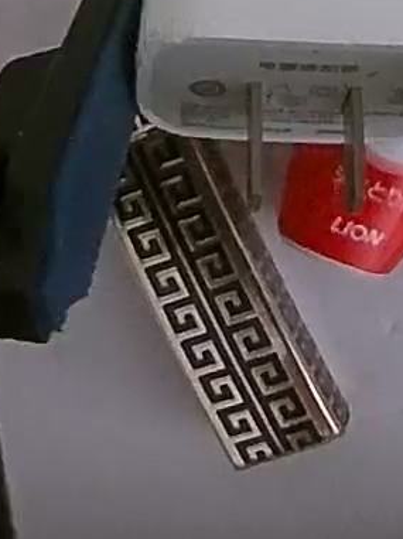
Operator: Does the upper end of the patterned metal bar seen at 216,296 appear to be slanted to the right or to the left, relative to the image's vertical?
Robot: left
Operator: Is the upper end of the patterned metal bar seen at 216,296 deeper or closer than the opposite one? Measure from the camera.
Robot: closer
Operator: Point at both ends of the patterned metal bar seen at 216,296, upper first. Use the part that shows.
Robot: 138,131 and 302,454
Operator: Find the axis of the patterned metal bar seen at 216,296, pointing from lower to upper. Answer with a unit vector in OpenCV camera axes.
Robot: [-0.41, -0.90, -0.15]
